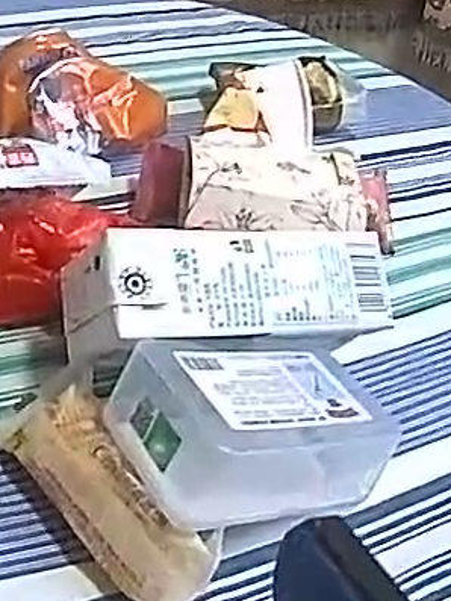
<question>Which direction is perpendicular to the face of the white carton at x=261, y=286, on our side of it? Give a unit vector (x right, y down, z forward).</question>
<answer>[0.36, -0.57, -0.74]</answer>
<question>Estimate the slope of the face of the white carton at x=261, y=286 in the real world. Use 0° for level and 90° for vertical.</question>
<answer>16°</answer>
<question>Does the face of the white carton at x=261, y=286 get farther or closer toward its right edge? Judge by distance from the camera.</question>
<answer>farther</answer>
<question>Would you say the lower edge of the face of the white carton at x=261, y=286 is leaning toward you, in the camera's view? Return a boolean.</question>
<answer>true</answer>
